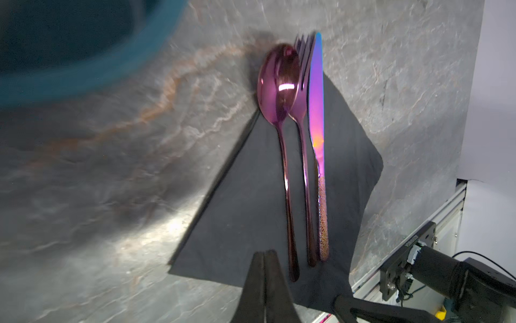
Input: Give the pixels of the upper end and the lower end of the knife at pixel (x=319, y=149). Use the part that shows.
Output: (x=313, y=33) and (x=325, y=261)
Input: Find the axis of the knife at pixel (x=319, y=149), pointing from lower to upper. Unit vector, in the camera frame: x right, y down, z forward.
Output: x=-0.14, y=-0.96, z=-0.26
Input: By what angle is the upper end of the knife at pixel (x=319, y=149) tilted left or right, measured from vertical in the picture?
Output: Left by 3 degrees.
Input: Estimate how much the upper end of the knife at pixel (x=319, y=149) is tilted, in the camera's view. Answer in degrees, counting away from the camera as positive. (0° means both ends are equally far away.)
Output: -18
